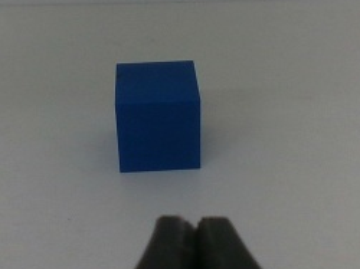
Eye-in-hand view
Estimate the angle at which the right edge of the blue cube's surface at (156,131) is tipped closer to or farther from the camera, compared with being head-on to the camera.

3 degrees farther from the camera.

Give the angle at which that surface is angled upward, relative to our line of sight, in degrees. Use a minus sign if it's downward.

-36

